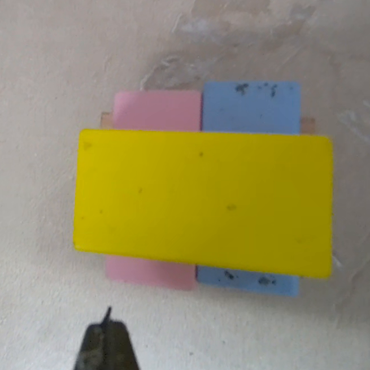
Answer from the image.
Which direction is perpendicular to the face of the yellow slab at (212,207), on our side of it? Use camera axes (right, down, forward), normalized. (-0.03, 0.02, -1.00)
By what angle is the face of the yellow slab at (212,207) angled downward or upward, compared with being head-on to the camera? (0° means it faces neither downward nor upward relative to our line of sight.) 4° downward
